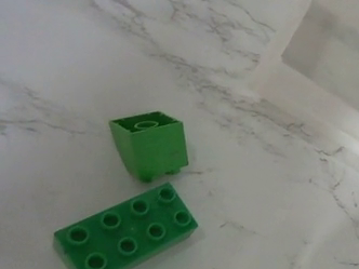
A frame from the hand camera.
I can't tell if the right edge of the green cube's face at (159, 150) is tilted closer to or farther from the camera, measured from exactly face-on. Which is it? Farther from the camera.
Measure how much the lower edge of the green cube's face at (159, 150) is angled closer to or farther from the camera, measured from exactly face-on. Farther from the camera by 18 deg.
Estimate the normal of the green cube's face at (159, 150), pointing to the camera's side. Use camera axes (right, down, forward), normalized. x=0.45, y=0.25, z=-0.86
